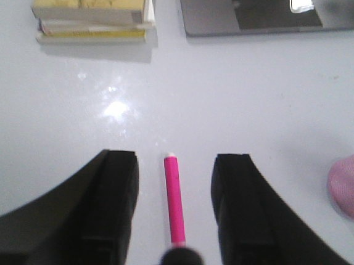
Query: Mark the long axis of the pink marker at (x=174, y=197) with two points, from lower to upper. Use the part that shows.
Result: (x=178, y=246) and (x=170, y=153)
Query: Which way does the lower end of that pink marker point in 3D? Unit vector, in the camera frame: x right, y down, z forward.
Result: (0.10, 0.93, -0.35)
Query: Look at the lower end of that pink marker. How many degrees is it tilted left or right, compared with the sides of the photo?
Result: 5 deg right
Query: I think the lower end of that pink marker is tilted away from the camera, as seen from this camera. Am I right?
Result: No
